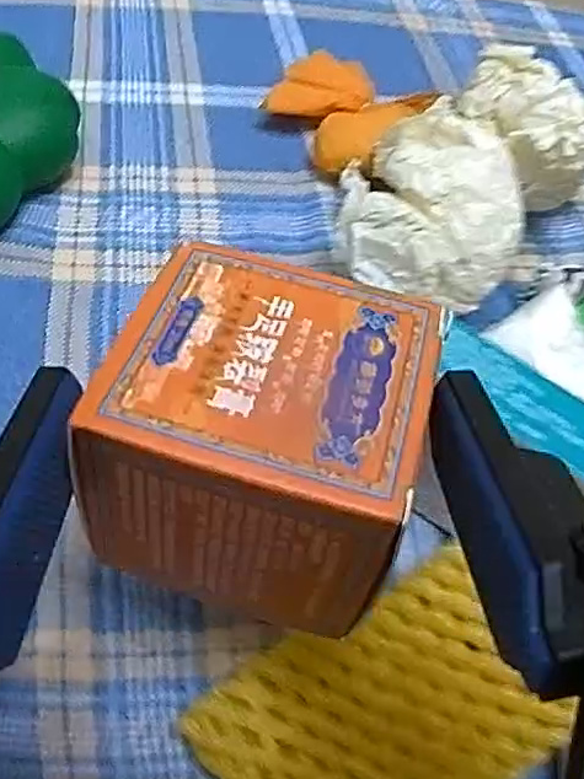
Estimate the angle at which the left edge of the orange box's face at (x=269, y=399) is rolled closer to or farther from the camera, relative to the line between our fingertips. 4 degrees closer
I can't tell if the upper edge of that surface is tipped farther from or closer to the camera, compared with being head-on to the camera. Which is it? farther
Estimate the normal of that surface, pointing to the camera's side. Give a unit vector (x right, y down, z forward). [0.11, -0.60, -0.79]
